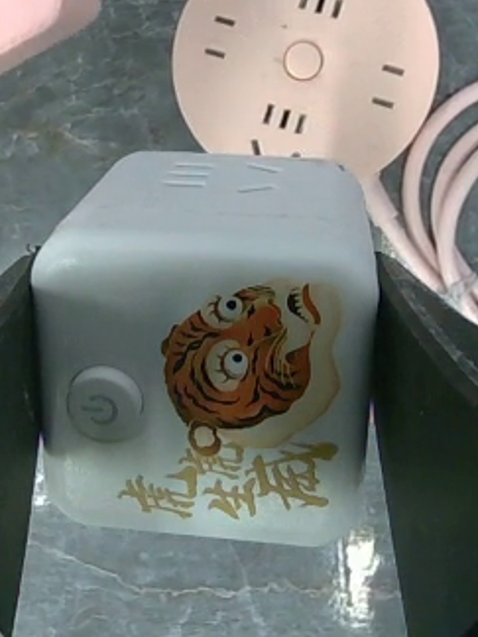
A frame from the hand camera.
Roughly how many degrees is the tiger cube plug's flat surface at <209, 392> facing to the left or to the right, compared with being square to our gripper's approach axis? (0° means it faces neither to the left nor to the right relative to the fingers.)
left by 6°

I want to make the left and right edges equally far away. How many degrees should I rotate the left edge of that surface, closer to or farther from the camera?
turn it closer to the camera by 6°

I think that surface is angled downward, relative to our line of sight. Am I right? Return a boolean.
true

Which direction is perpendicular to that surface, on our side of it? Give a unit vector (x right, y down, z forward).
x=-0.06, y=0.40, z=-0.91

